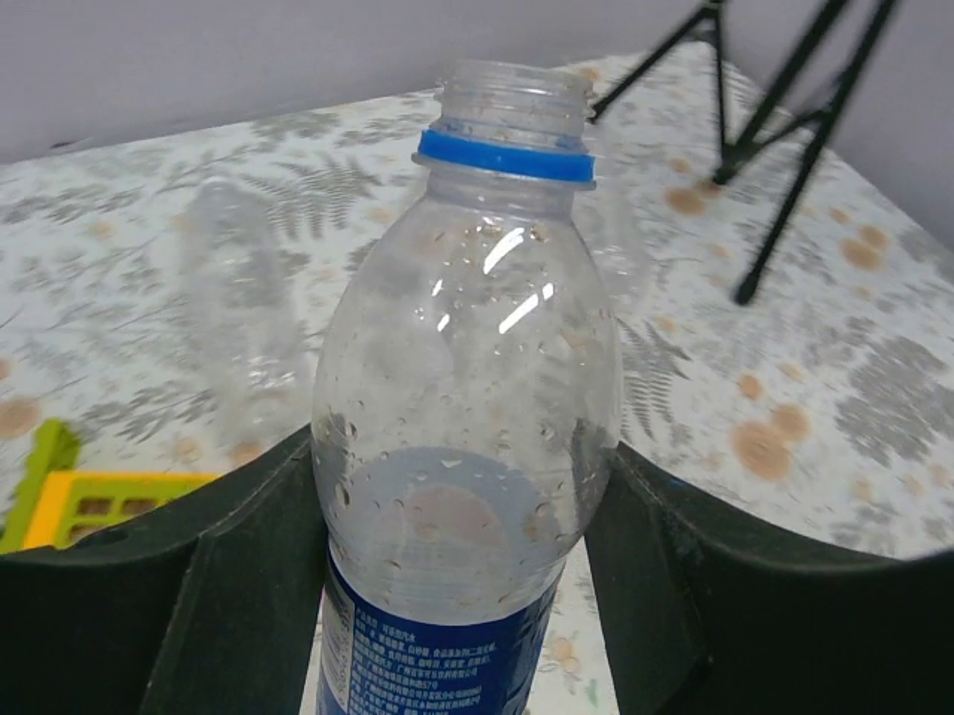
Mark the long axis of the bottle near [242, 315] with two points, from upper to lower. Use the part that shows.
[214, 176] and [269, 446]
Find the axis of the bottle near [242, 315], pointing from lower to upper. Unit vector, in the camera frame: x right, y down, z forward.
[-0.35, -0.81, 0.47]
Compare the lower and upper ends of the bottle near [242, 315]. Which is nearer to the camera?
lower
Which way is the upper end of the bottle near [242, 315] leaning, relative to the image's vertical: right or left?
left
